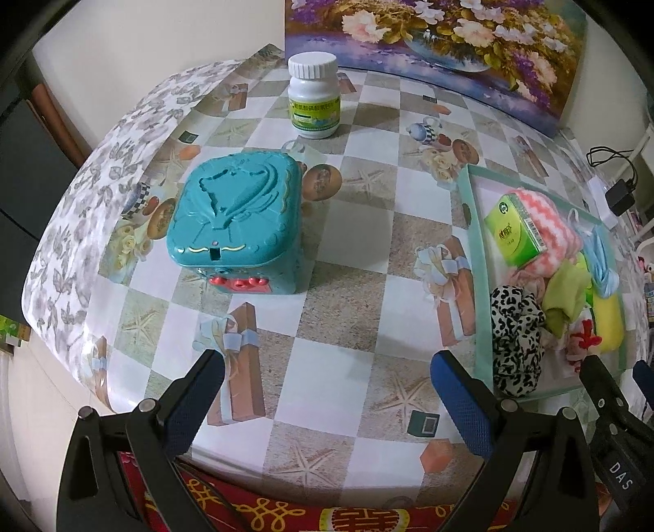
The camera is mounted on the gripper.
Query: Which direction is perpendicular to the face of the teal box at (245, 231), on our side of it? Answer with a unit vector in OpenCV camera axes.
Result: x=0.01, y=-0.34, z=-0.94
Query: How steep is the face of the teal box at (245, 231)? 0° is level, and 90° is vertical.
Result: 4 deg
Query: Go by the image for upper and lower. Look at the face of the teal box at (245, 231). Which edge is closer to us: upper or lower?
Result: the lower edge
